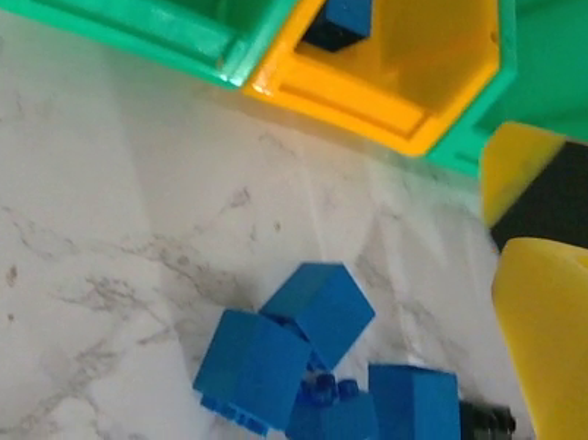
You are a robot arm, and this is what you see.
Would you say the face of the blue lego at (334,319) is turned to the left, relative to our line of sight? No
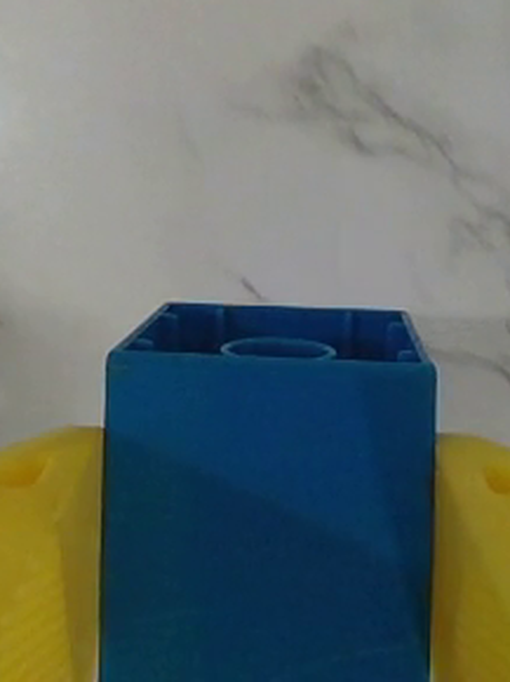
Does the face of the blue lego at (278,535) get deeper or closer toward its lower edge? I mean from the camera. Deeper
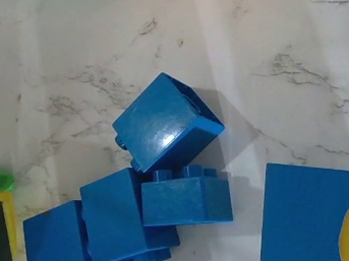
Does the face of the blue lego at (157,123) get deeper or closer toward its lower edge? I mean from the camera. Closer
